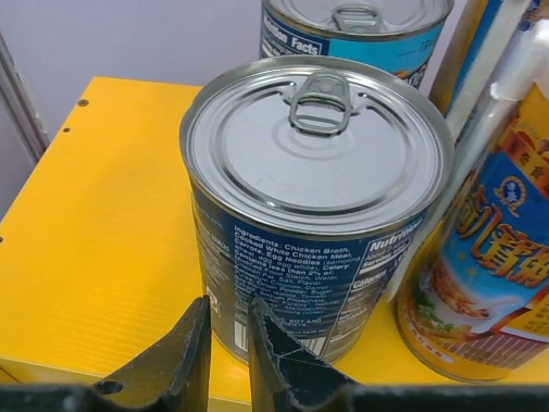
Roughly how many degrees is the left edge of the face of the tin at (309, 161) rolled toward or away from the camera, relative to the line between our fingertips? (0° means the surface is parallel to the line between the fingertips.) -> 1° toward
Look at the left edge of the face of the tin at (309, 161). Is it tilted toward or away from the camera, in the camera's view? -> Toward
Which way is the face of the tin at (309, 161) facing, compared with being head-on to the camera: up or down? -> Up
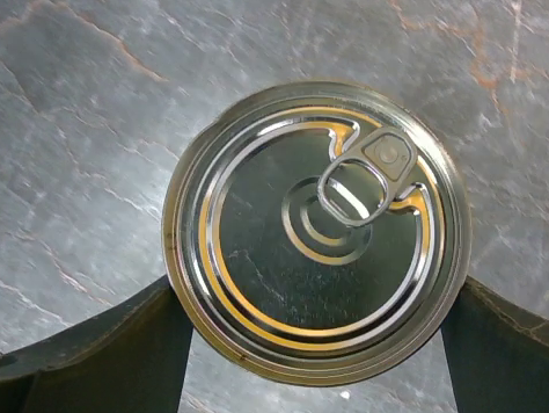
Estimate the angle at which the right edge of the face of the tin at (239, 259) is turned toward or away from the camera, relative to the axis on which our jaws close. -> 1° toward
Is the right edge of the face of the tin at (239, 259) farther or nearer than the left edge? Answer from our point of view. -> Nearer
